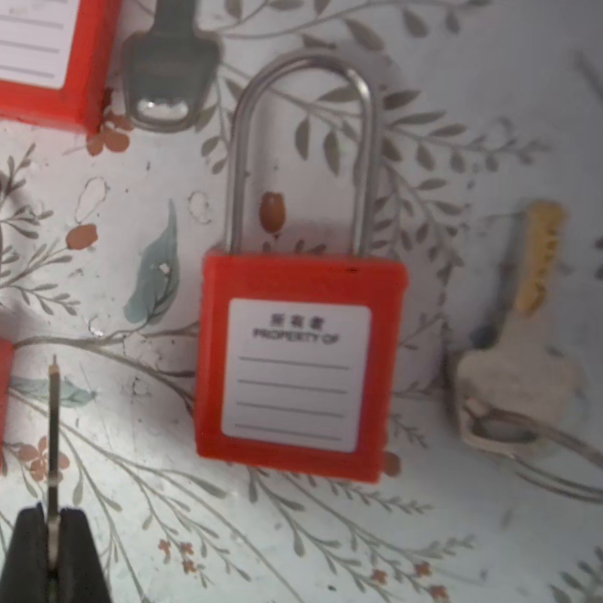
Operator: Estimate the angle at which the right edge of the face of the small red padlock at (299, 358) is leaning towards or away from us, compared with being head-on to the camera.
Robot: Away from us by 12°
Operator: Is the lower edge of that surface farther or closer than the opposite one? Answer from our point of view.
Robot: Farther
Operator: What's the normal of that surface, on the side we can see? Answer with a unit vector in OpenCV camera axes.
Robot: (0.21, 0.19, -0.96)
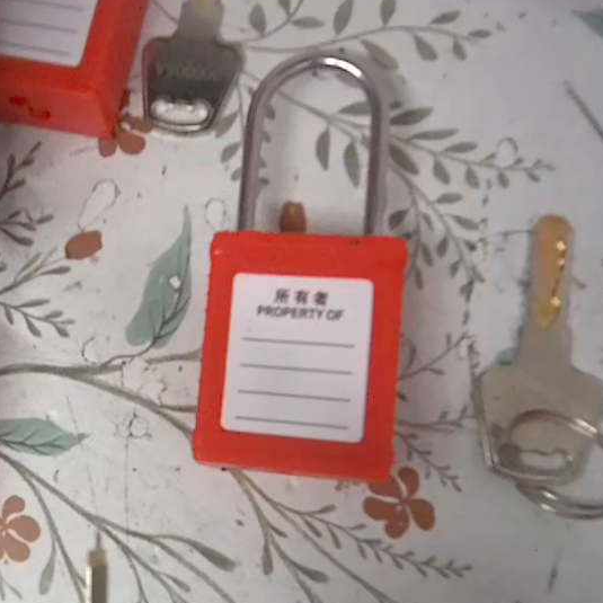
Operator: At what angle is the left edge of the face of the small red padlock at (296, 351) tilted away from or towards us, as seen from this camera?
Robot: Towards us by 1°
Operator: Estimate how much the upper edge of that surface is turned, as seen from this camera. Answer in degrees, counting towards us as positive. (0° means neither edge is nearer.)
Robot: -11
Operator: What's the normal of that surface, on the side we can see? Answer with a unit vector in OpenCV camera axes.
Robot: (0.02, -0.24, -0.97)
